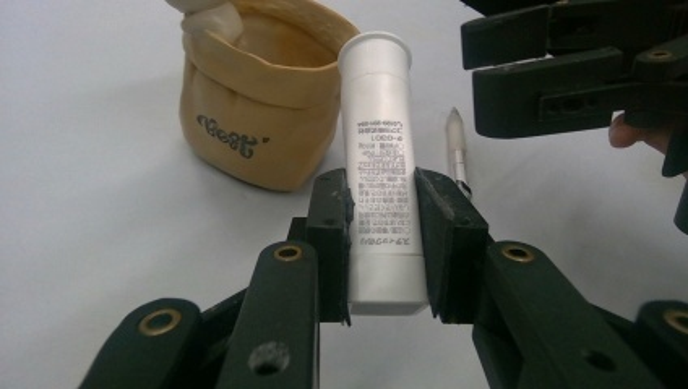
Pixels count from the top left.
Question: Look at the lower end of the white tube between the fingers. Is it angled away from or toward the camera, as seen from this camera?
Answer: toward

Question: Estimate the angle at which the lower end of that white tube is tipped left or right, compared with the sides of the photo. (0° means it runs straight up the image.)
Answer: 4 degrees right

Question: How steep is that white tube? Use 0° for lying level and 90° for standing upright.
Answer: 18 degrees

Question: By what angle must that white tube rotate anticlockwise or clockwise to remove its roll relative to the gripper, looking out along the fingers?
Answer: turn it 2 degrees clockwise

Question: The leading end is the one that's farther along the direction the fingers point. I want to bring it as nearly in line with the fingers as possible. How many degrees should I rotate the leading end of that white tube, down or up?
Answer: turn it 51 degrees down

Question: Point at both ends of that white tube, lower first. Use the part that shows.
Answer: (389, 314) and (369, 33)

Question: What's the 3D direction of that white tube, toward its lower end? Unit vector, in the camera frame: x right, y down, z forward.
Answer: (0.03, 0.93, -0.36)

